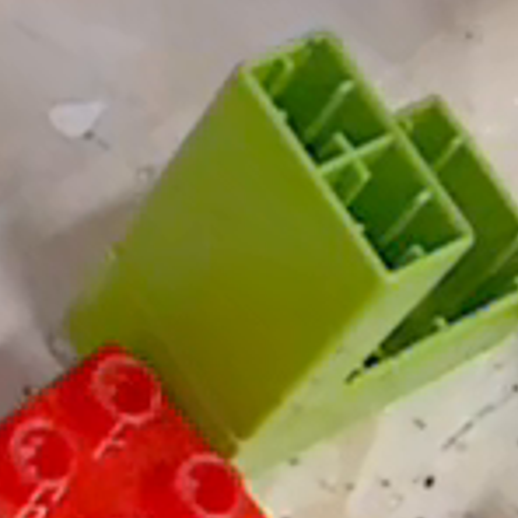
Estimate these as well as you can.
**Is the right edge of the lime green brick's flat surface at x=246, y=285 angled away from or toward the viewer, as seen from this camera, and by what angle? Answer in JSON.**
{"direction": "toward", "degrees": 38}

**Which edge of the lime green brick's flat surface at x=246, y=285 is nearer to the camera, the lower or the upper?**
The upper edge

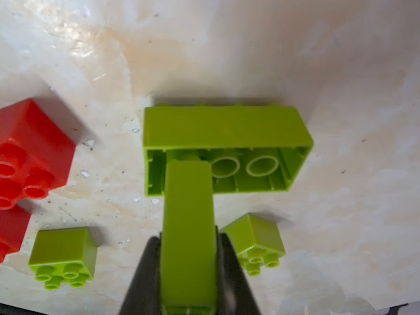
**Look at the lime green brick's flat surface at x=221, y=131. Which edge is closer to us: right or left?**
The left edge

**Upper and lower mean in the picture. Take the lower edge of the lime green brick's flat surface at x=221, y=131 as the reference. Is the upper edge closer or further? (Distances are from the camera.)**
Further

